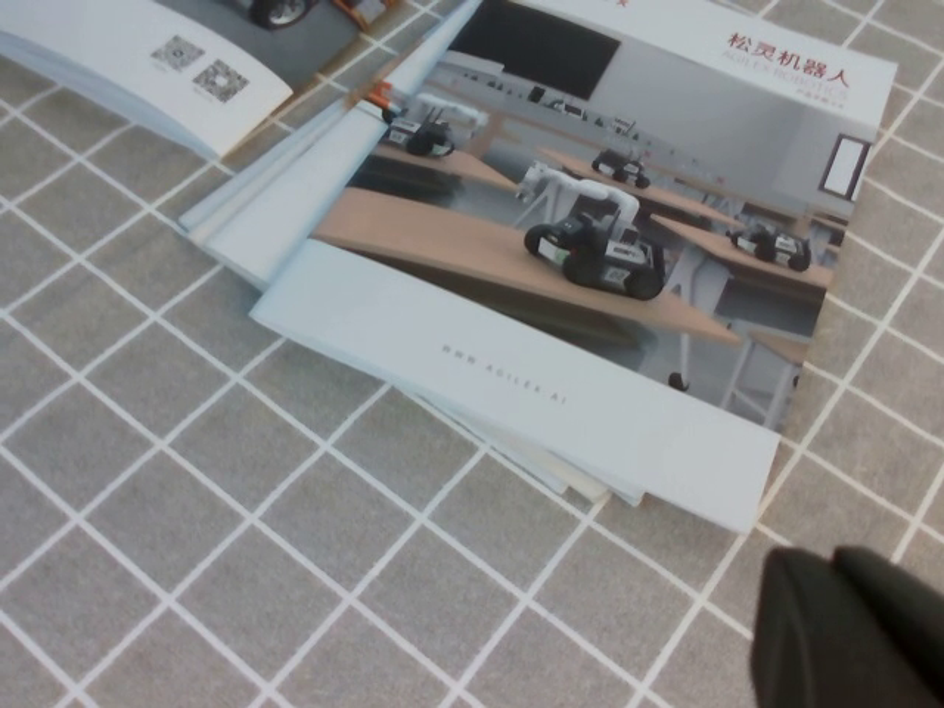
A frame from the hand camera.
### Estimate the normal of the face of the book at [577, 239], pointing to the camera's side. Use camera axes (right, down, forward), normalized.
x=0.12, y=-0.52, z=-0.84

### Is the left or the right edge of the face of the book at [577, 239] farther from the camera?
right

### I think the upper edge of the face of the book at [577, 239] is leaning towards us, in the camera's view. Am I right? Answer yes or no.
no

